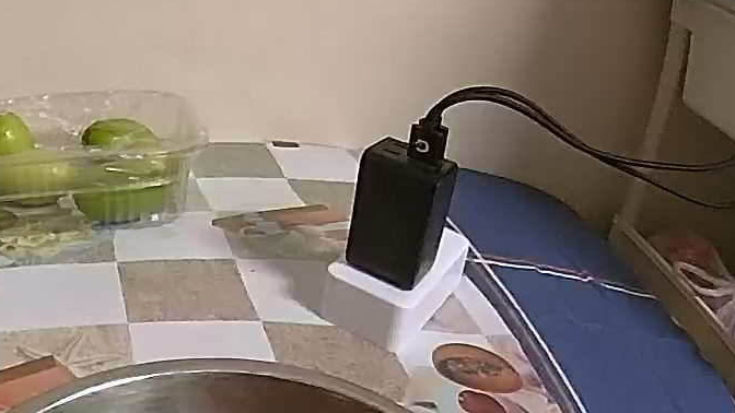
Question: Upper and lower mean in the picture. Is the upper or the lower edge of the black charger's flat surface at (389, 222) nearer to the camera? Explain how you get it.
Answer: Normal (right, down, forward): x=-0.33, y=0.34, z=-0.88
Result: Upper

